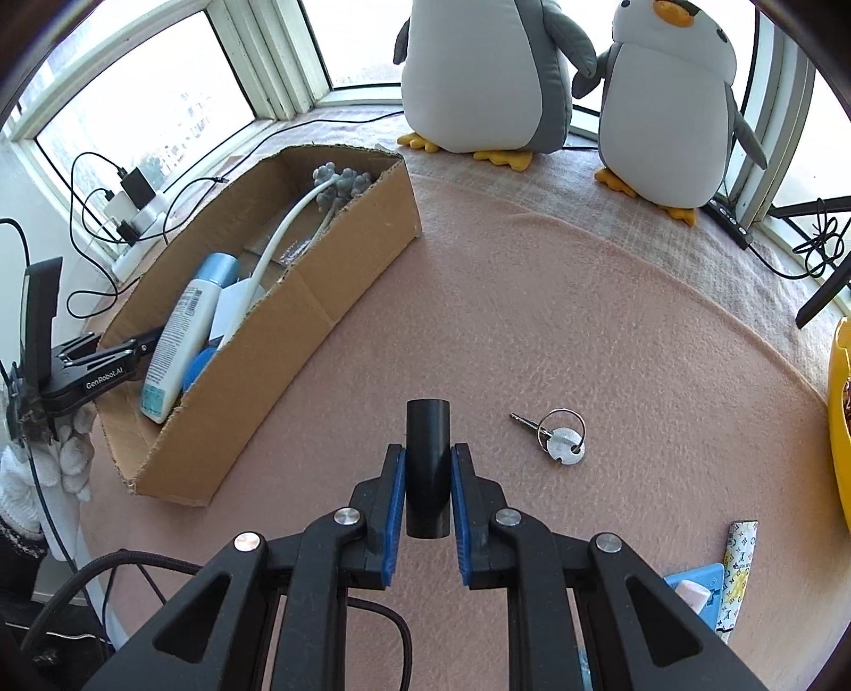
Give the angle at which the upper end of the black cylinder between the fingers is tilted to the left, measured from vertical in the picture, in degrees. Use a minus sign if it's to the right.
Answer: 0
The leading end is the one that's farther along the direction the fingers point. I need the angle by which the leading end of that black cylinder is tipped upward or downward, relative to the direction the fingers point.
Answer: 65° up
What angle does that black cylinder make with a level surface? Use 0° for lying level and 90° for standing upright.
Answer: 14°
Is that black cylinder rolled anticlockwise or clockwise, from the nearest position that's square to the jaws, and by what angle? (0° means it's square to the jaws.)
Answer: 0°
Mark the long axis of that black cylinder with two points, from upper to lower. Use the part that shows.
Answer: [427, 398] and [427, 539]
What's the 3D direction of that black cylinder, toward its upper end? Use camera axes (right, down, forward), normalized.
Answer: (0.00, -0.97, 0.25)
